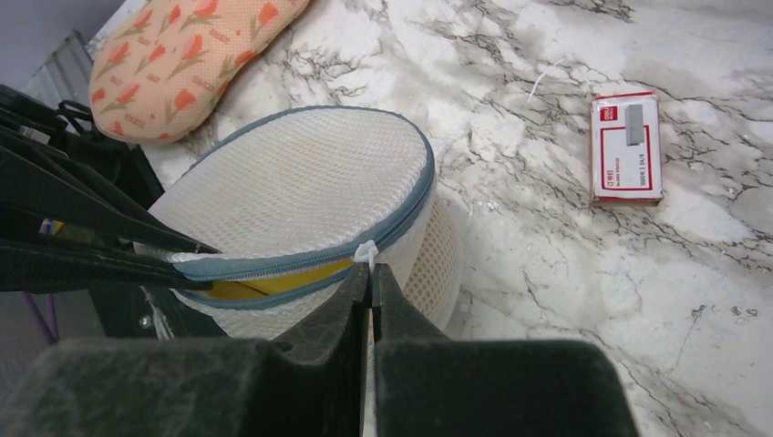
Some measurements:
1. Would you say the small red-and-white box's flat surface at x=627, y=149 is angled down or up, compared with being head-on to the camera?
up
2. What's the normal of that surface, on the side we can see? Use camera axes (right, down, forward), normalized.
x=-0.37, y=-0.27, z=-0.89
